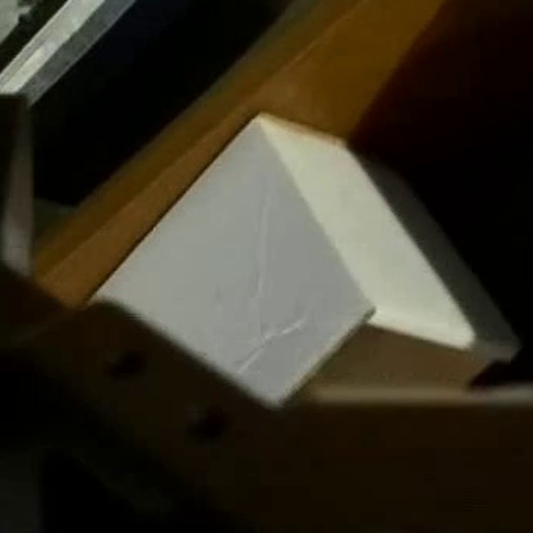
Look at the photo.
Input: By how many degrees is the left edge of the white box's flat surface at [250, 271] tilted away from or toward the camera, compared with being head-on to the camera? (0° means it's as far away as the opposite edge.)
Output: away from the camera by 42 degrees
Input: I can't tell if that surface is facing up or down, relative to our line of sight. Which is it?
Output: up
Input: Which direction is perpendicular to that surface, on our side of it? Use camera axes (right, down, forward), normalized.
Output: x=-0.65, y=-0.16, z=-0.74
